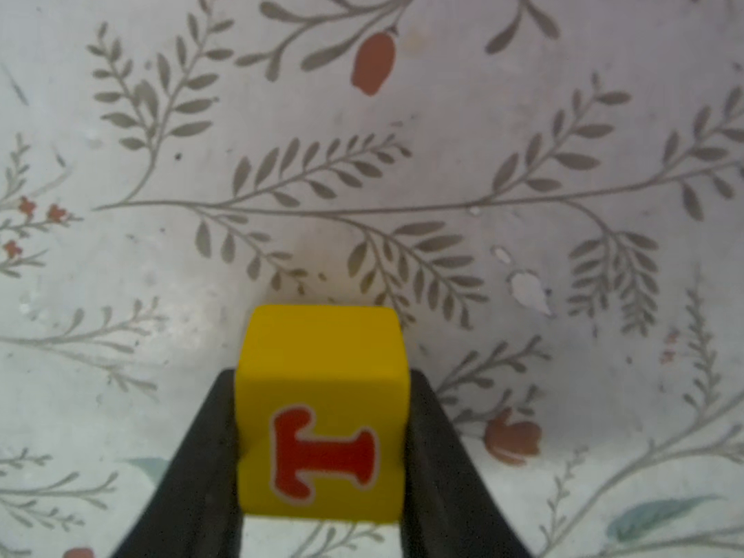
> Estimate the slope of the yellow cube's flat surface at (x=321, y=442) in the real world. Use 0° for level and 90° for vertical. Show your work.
Normal (right, down, forward): (0.08, 0.39, -0.92)
Up: (0.04, 0.45, -0.89)
Result: 5°
